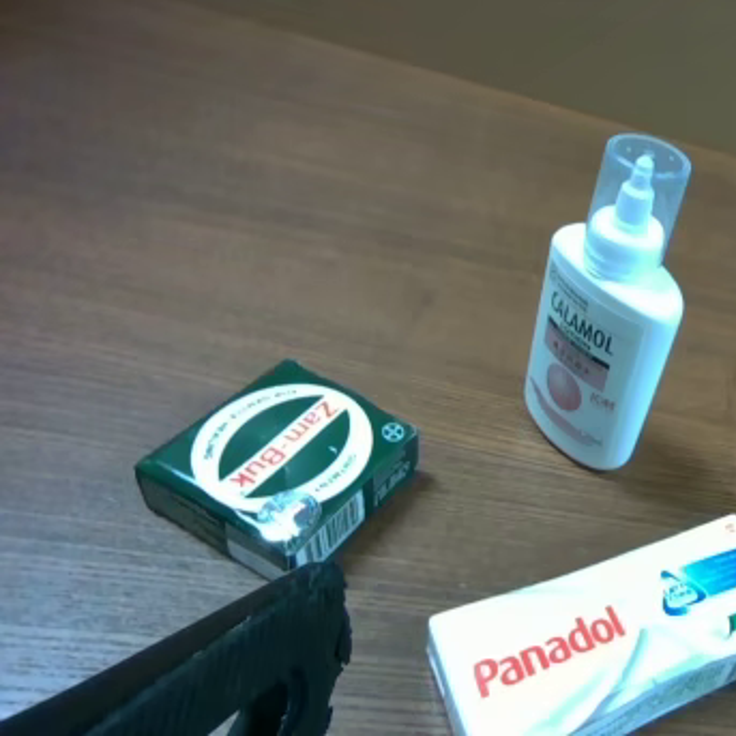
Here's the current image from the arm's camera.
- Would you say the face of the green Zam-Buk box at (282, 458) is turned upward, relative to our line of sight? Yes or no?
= Yes.
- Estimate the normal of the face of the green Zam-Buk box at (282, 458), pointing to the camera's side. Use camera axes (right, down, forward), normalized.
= x=-0.04, y=-0.69, z=-0.73
